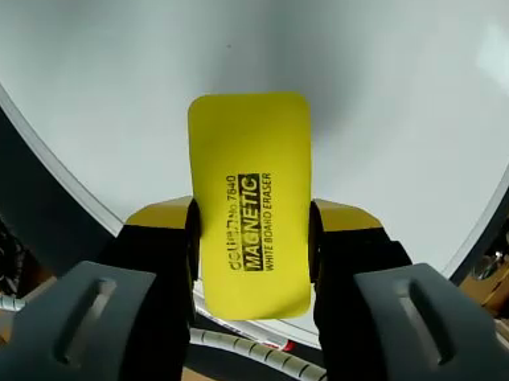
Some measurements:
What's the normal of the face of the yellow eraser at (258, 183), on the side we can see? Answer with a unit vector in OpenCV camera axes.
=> x=0.03, y=0.14, z=-0.99
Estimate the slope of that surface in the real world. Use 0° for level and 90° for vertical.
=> 11°
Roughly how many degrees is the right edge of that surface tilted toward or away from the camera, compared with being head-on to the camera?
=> 2° away from the camera
